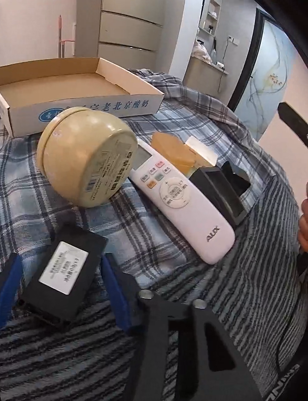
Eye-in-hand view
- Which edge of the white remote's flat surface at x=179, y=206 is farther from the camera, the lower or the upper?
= The upper edge
